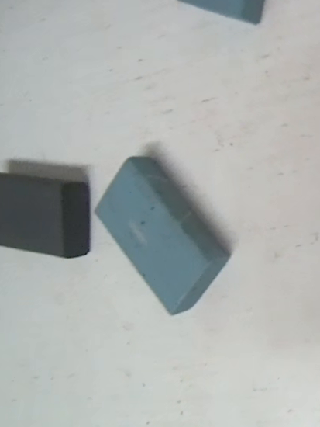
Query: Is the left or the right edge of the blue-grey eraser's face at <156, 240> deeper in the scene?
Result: left
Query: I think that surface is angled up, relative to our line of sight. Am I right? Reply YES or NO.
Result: NO
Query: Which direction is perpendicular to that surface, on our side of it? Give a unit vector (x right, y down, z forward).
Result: [-0.73, 0.08, -0.68]
